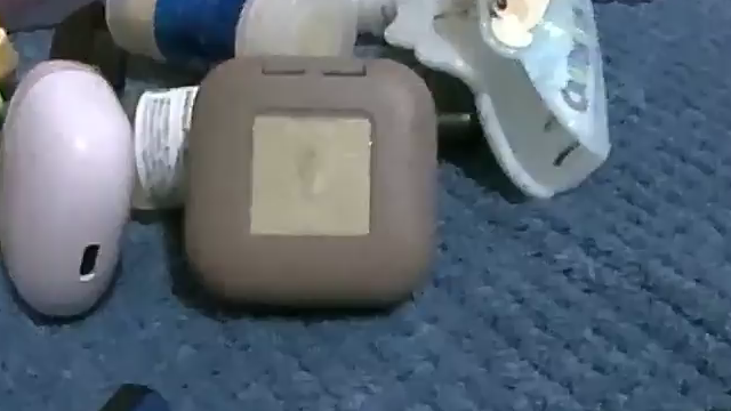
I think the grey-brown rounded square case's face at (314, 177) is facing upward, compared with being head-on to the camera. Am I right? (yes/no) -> yes
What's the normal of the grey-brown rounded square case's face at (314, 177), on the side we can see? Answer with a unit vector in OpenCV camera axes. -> [-0.03, -0.15, -0.99]
